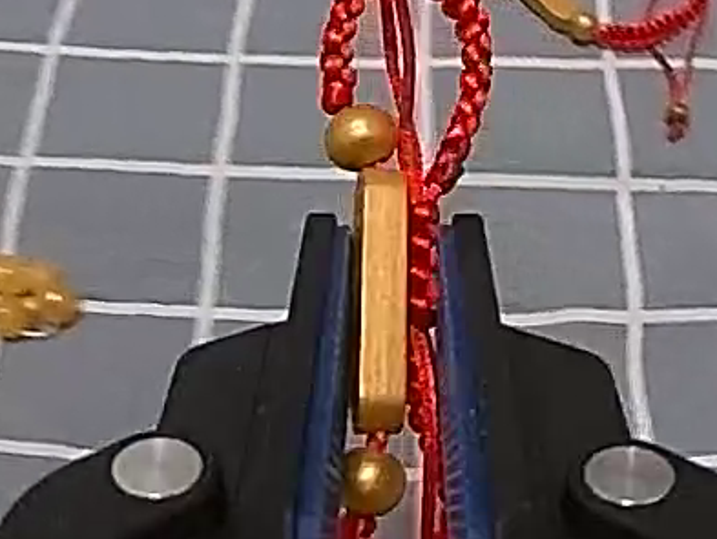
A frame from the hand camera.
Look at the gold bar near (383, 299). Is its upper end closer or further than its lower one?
further
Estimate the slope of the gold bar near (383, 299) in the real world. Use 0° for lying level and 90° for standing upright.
6 degrees
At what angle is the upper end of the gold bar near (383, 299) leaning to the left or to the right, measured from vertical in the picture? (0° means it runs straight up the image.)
2 degrees right
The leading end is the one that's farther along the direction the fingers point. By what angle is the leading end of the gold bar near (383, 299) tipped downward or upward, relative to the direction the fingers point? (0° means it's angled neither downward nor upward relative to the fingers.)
25 degrees up
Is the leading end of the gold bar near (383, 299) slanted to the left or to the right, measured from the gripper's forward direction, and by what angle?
1 degree right
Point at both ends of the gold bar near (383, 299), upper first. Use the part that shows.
(388, 165) and (378, 434)
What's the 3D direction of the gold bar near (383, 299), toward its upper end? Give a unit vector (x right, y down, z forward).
x=0.05, y=-0.82, z=0.57
